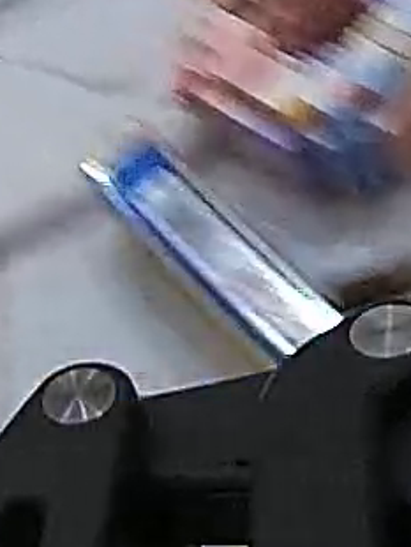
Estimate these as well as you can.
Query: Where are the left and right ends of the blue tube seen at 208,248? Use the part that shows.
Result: 102,141 and 320,349
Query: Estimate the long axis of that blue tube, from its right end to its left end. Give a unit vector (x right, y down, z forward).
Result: [-0.61, -0.56, 0.57]
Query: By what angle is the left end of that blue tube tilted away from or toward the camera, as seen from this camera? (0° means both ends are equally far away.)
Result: 36 deg away
